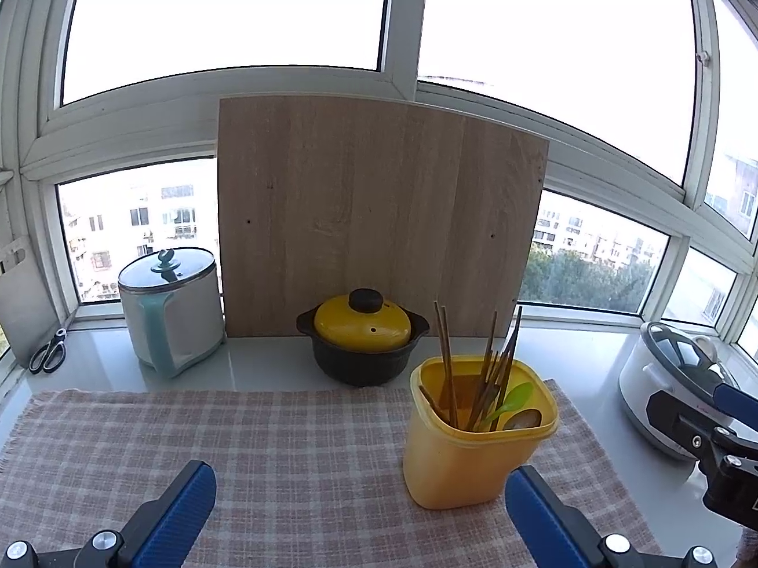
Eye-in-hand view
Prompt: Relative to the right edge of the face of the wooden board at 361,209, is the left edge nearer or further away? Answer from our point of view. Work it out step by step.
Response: Normal (right, down, forward): x=0.19, y=0.36, z=-0.91
Result: Nearer

